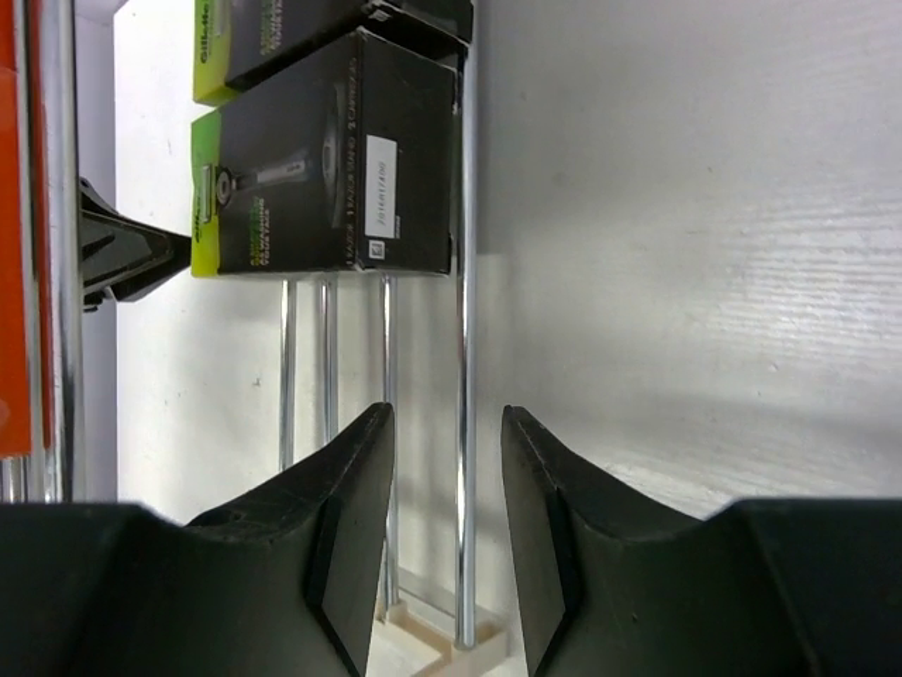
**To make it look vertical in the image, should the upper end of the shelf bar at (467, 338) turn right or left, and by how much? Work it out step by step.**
Ends: upper (469, 28); lower (464, 649)
Result: 0 degrees

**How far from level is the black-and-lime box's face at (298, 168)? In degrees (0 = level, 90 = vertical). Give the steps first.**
Normal (right, down, forward): [-0.70, 0.04, -0.71]
Up: [-0.70, 0.04, -0.72]
Result: 0 degrees

